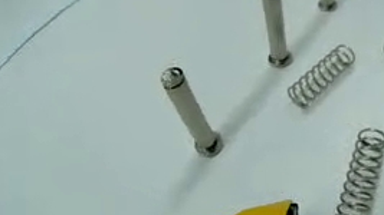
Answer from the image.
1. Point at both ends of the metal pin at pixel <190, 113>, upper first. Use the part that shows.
<168, 69> and <215, 155>
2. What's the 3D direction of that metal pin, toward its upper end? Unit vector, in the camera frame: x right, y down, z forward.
(-0.33, -0.62, -0.72)
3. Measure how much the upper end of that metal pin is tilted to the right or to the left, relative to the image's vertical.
To the left by 28 degrees
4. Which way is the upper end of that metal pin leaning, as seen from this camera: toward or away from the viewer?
Toward the viewer
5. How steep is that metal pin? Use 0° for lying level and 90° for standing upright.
89 degrees
